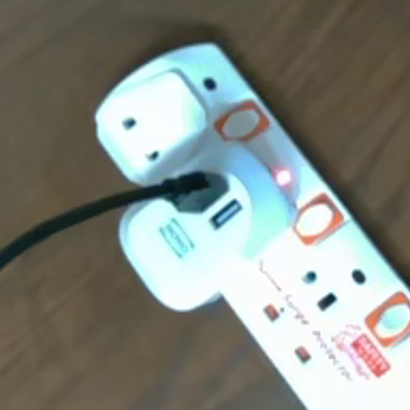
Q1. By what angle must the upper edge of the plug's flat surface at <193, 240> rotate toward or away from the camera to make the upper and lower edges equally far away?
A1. turn it away from the camera by 5°

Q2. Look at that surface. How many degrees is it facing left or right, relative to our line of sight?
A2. left by 19°

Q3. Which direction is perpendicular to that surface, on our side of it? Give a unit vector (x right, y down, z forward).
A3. [-0.31, 0.03, -0.95]

